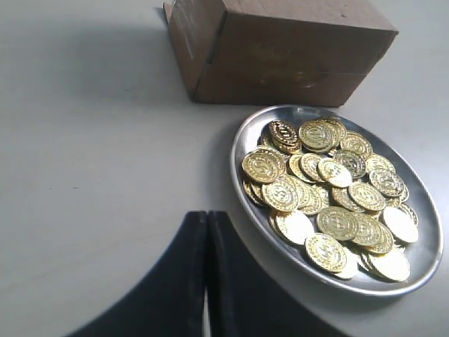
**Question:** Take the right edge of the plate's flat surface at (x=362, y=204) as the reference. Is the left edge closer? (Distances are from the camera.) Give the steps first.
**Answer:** Normal (right, down, forward): x=0.28, y=-0.62, z=-0.73
Result: Yep

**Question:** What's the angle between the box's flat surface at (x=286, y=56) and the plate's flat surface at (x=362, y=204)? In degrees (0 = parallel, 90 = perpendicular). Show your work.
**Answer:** Normal (right, down, forward): x=0.28, y=0.79, z=-0.54
Other normal: x=0.28, y=-0.62, z=-0.73
Result: 90°

